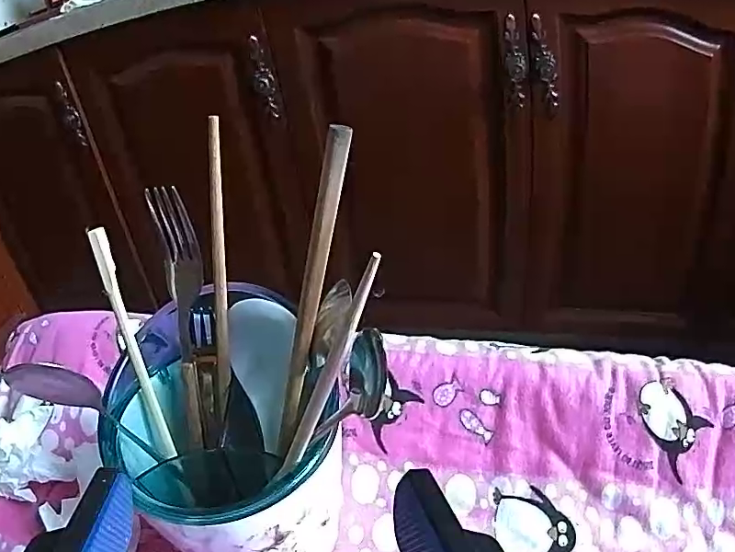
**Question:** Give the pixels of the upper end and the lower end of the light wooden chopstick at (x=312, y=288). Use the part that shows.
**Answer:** (x=340, y=124) and (x=280, y=452)

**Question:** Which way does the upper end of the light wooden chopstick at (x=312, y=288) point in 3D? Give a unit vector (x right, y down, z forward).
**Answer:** [0.21, -0.88, -0.42]

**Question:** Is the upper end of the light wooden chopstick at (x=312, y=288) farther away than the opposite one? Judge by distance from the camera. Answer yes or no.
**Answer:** No

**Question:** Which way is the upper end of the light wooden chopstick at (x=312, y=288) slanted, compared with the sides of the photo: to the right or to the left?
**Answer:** Right

